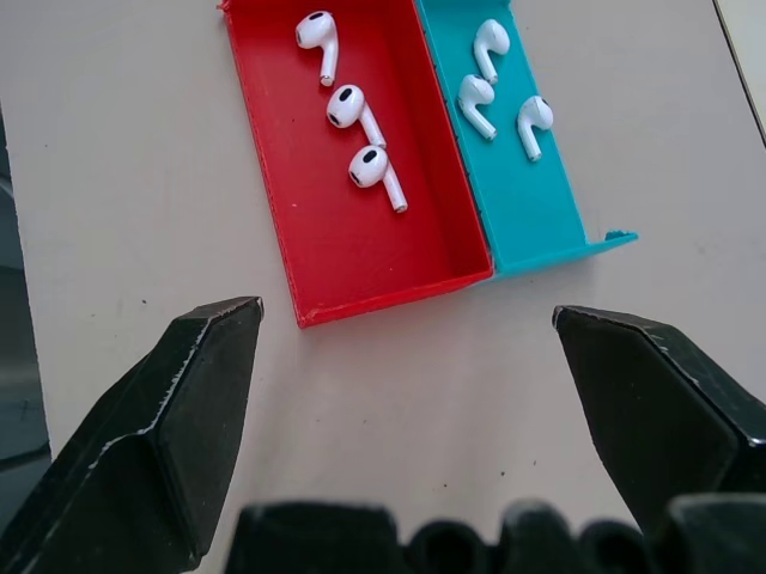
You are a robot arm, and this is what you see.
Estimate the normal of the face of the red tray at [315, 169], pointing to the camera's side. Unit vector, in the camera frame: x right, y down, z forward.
[0.25, -0.20, -0.95]
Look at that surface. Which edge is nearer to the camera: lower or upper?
lower
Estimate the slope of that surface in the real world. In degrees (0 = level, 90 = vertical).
0 degrees
